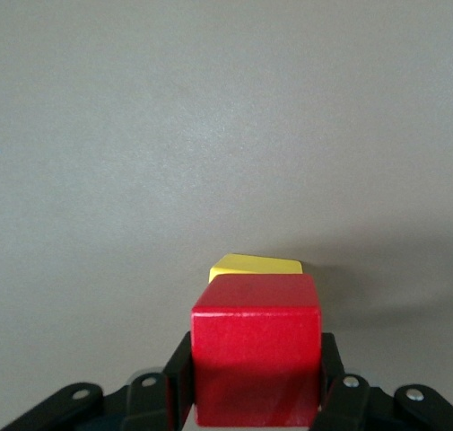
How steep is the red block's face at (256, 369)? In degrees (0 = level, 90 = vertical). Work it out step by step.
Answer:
Normal (right, down, forward): [-0.16, 0.07, -0.98]
Up: [-0.18, 0.07, -0.98]
Result: 1°
